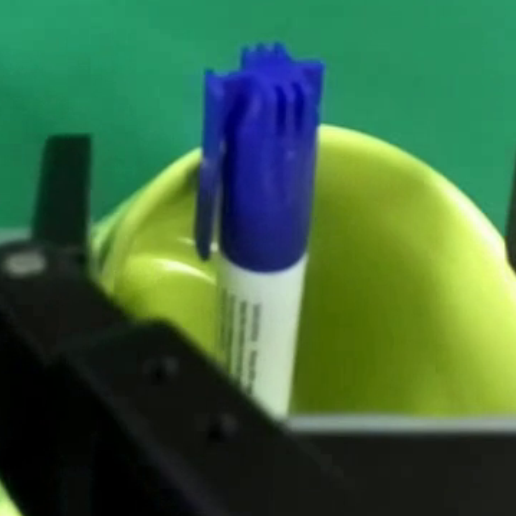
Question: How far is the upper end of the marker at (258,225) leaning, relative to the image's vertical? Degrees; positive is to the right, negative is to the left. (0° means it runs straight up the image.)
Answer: 0

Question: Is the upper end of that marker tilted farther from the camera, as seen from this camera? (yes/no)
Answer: no

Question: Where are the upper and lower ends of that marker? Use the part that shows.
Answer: (258,44) and (258,414)

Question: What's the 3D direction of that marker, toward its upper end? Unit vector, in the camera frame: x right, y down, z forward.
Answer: x=0.01, y=-0.75, z=-0.66

